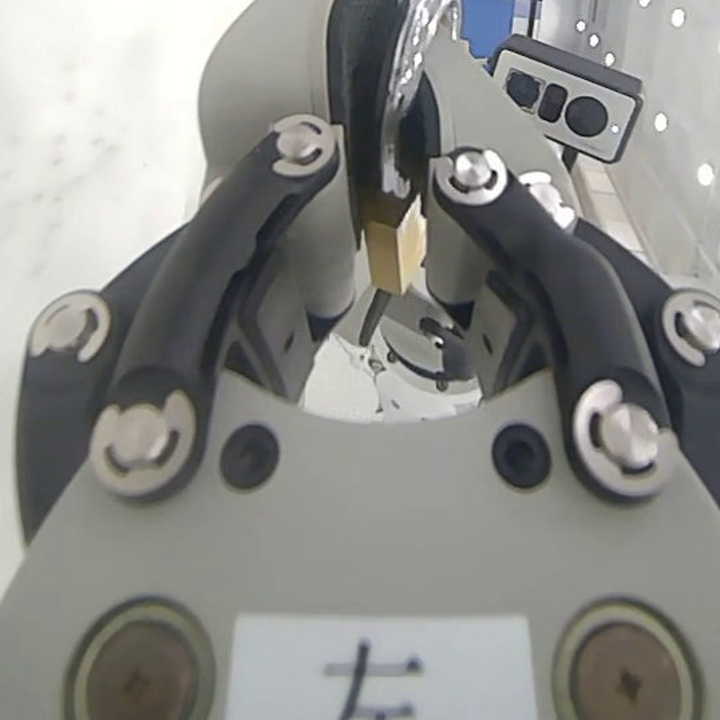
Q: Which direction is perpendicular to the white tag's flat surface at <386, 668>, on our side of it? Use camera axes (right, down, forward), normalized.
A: (-0.02, -0.48, -0.88)
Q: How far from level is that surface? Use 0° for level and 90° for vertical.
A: 86°
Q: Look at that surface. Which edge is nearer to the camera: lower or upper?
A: the lower edge
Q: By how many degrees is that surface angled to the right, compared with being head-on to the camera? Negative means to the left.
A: 0
